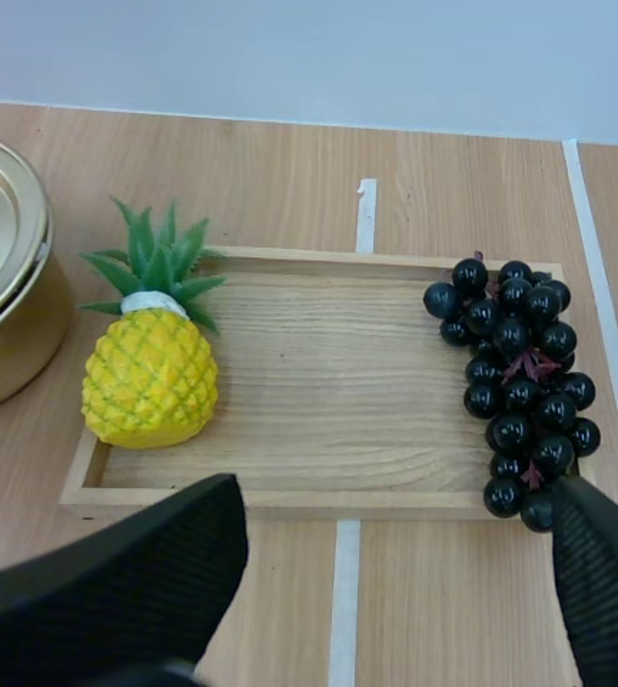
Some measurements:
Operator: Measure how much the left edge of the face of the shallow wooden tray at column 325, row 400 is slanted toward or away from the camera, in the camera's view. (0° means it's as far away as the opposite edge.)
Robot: away from the camera by 6 degrees
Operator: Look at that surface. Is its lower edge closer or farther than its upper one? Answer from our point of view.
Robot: closer
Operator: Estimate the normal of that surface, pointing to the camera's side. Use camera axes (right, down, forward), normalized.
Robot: [-0.11, -0.51, -0.86]
